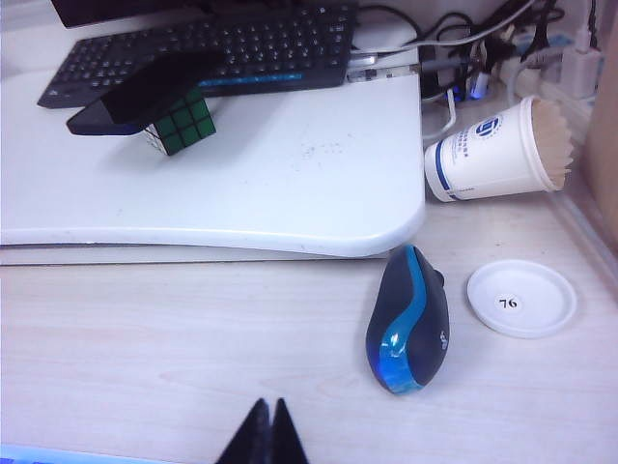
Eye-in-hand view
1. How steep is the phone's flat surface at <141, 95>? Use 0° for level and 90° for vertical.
2°
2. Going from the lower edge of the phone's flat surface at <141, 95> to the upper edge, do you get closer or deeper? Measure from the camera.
deeper
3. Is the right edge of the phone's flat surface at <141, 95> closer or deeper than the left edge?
closer
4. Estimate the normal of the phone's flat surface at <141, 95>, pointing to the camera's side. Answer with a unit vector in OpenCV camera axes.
x=-0.15, y=-0.74, z=-0.65
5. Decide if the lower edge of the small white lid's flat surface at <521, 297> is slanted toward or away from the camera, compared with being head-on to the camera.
toward
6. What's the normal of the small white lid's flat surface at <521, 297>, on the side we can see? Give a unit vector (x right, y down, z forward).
x=-0.18, y=-0.76, z=-0.63
